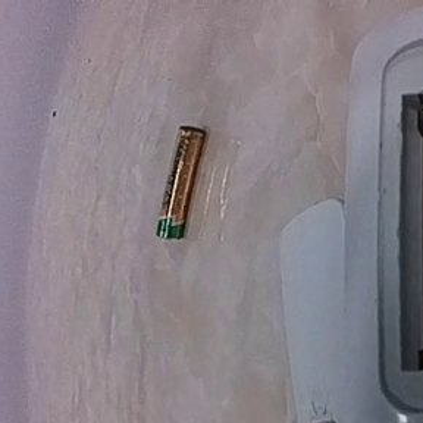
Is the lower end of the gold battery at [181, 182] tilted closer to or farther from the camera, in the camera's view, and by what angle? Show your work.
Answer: Ends: lower [170, 238]; upper [194, 127]
Axis, upper to lower (right, down, forward): [-0.19, 0.98, 0.06]
Result: Farther by 1°
